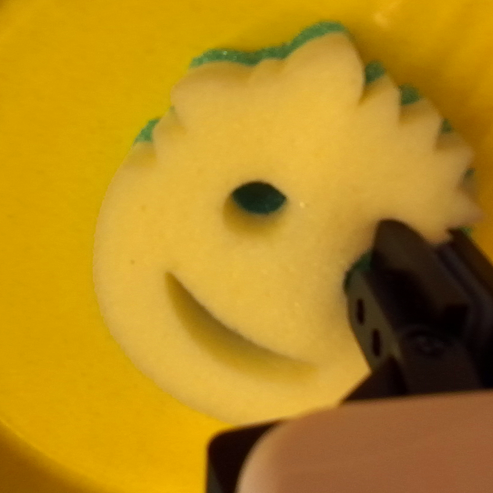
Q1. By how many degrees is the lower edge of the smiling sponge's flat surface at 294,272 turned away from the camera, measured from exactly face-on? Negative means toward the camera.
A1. 25

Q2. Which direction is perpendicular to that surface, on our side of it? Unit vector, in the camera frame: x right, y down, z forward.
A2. x=0.03, y=0.38, z=-0.93

